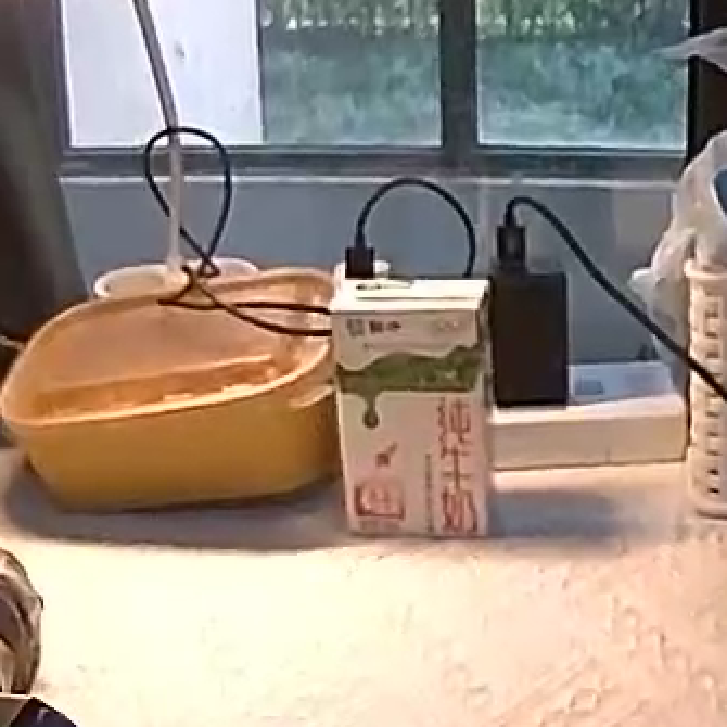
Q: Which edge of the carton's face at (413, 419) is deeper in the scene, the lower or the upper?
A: Lower.
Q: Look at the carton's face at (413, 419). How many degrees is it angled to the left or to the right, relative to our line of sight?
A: 10° left.
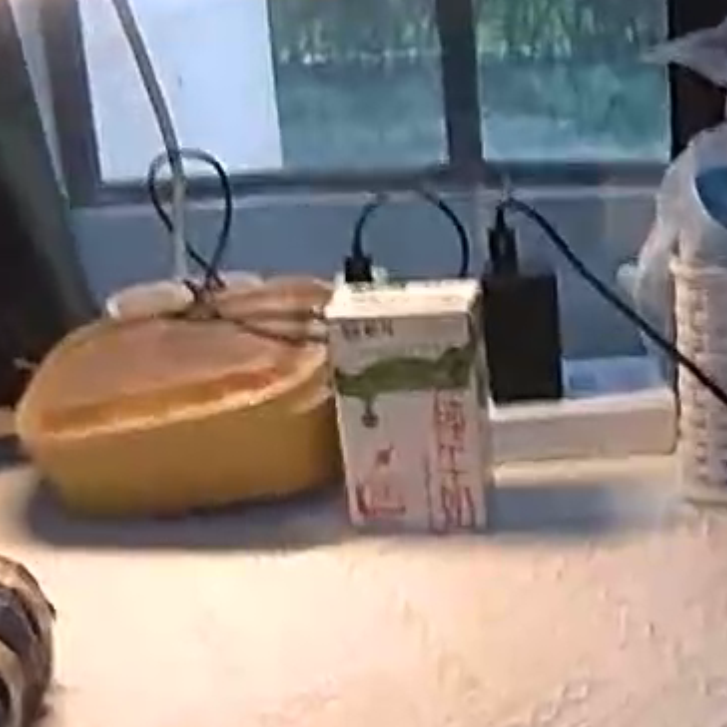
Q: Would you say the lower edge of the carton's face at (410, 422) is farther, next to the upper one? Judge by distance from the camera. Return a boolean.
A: True
